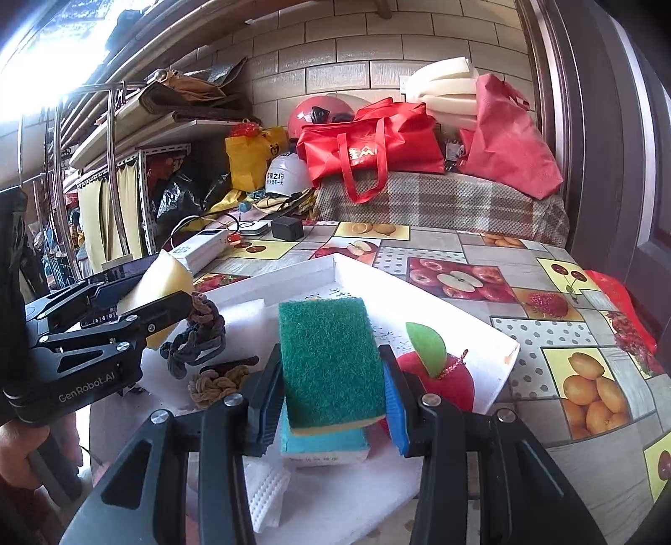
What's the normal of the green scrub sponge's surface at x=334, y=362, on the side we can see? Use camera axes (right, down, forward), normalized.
(0.07, -0.64, -0.76)
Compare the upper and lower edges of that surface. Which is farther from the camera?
Upper
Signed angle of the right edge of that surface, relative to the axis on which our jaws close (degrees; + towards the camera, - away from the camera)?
-3
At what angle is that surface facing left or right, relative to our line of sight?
4 degrees right
